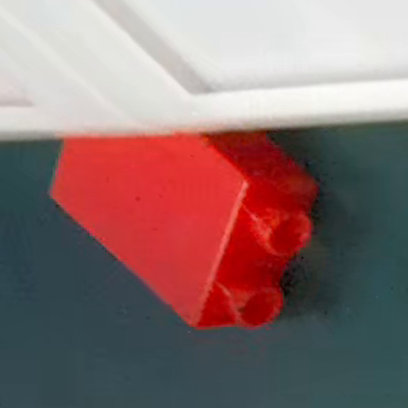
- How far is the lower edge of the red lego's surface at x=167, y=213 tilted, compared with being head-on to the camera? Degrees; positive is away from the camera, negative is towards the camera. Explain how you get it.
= Normal (right, down, forward): (-0.77, 0.01, -0.64)
Result: 2
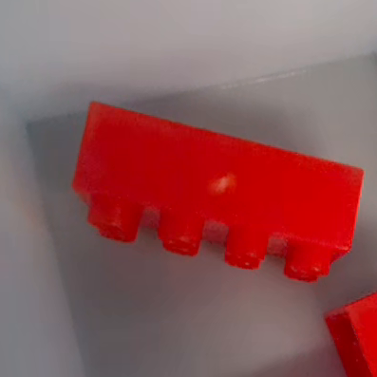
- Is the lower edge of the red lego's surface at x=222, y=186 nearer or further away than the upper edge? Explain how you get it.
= Normal (right, down, forward): (-0.03, -0.16, -0.99)
Result: nearer
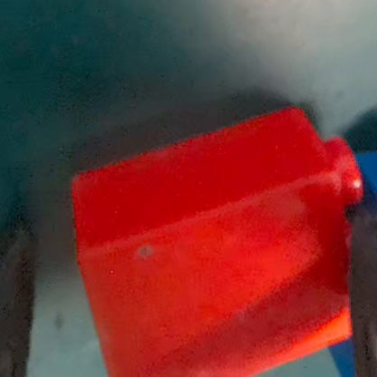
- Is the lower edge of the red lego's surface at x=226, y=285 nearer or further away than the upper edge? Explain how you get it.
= Normal (right, down, forward): (0.20, 0.62, -0.76)
Result: further away
